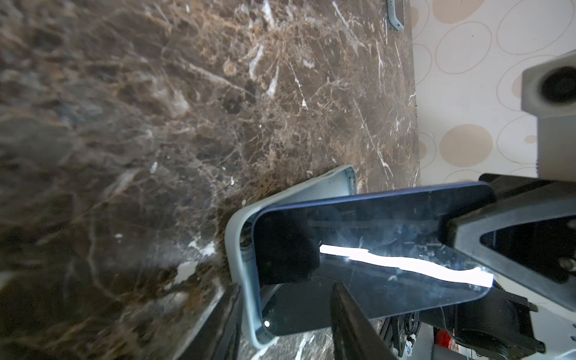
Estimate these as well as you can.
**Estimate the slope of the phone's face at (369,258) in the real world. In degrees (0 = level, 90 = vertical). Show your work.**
Normal (right, down, forward): x=0.17, y=0.12, z=-0.98
Up: x=0.75, y=-0.02, z=-0.66
Result: 39°

